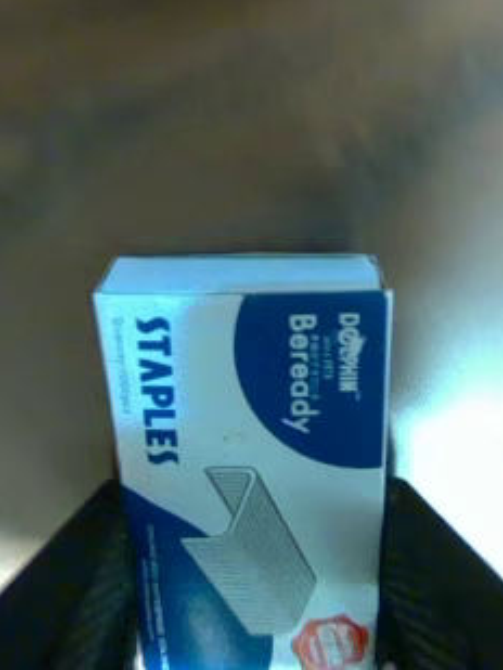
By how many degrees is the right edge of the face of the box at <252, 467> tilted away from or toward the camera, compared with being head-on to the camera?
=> 2 deg toward.
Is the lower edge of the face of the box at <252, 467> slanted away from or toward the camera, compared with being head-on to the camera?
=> Away.
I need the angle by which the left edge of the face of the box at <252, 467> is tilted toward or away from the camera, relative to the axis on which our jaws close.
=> 1 deg away.
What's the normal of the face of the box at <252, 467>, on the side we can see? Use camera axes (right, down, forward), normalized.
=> (-0.03, 0.39, -0.92)
